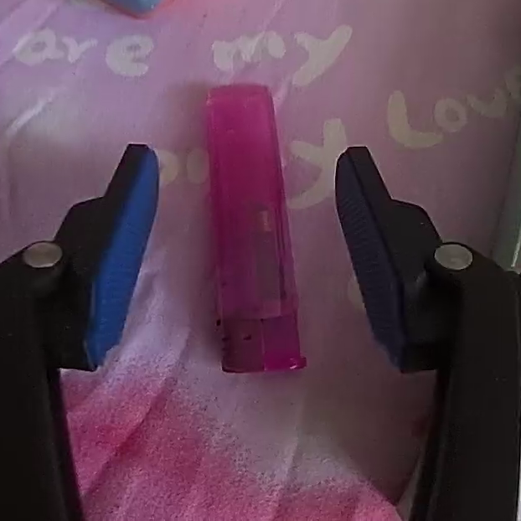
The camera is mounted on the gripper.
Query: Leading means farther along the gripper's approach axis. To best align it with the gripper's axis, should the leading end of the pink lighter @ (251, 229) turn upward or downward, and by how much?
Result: Turn it down by 39°
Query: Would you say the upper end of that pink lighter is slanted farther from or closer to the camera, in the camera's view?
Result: Farther
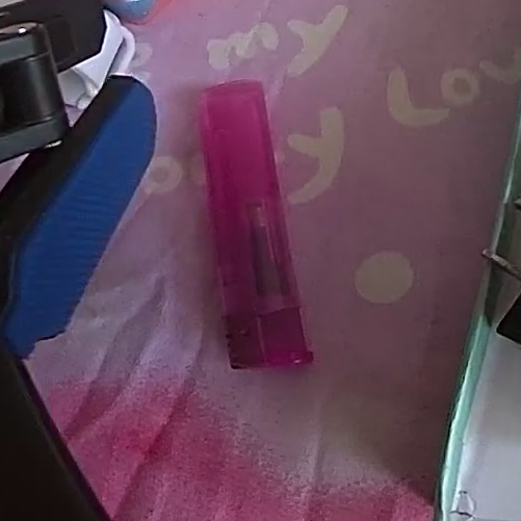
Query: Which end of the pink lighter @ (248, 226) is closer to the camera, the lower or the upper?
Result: Lower
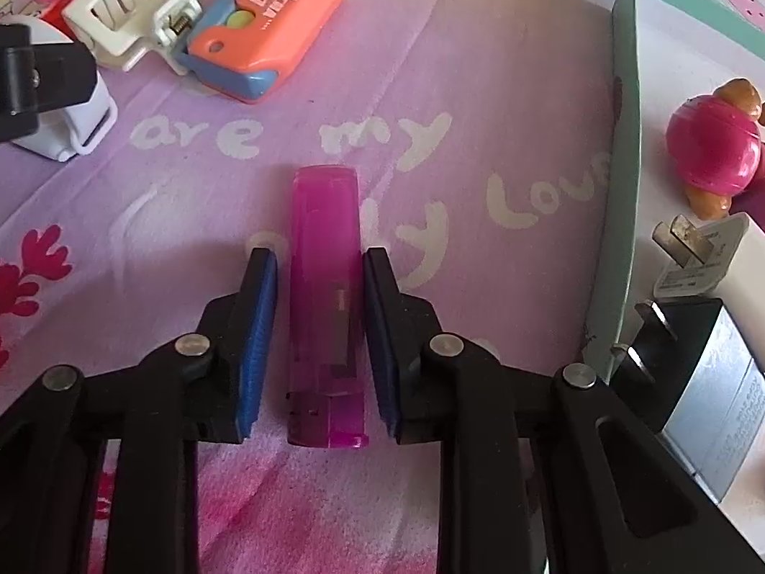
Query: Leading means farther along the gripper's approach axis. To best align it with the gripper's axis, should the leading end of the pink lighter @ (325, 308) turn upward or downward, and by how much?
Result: Turn it down by 46°
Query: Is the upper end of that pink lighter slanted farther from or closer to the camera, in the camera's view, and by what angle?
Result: Farther by 9°
